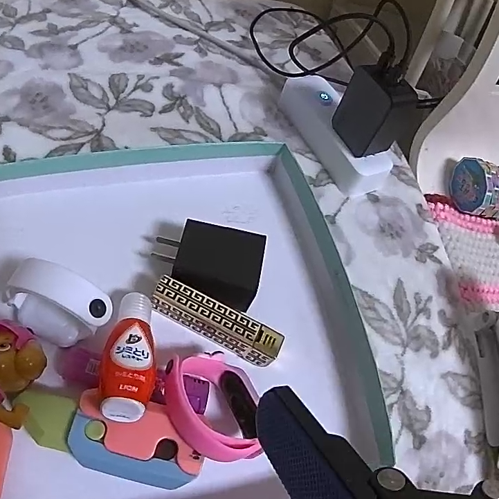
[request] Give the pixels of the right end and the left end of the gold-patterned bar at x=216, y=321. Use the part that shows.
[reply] x=278, y=354 and x=154, y=289
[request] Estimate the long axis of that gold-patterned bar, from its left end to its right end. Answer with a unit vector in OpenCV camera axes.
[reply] (0.90, 0.44, 0.03)
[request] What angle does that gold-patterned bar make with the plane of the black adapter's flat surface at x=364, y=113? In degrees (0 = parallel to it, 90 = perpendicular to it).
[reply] 38 deg
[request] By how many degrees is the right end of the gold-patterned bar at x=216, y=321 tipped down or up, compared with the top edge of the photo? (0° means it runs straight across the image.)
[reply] down by 28 deg
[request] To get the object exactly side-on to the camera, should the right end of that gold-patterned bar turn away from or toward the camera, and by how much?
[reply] turn it toward the camera by 2 deg
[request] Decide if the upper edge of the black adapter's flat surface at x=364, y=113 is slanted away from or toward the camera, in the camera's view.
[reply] toward the camera
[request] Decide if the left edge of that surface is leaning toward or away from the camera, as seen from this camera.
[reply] away from the camera
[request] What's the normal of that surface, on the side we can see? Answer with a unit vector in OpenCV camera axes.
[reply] (-0.83, 0.31, -0.47)
